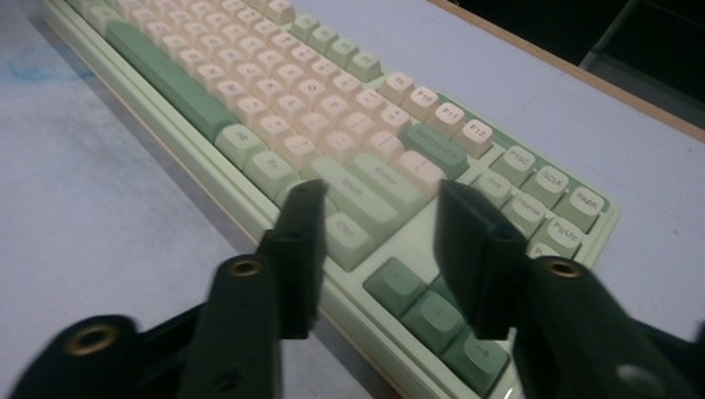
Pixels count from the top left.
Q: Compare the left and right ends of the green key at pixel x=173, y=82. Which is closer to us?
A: The right end.
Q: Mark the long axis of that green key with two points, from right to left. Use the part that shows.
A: x=226, y=131 and x=108, y=24
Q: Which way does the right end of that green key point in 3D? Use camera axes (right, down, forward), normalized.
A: [0.71, 0.60, -0.36]
